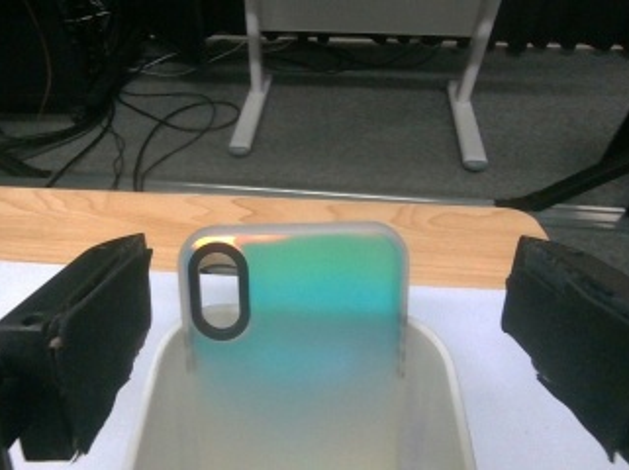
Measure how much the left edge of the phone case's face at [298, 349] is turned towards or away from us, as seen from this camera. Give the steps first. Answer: Normal (right, down, forward): x=0.12, y=0.30, z=-0.95
Result: towards by 6 deg
